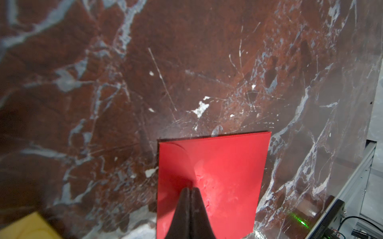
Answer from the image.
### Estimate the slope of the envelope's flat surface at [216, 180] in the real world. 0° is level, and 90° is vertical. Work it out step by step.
Normal (right, down, forward): (0.46, 0.20, -0.87)
Up: (0.46, 0.20, -0.86)
Result: 1°.

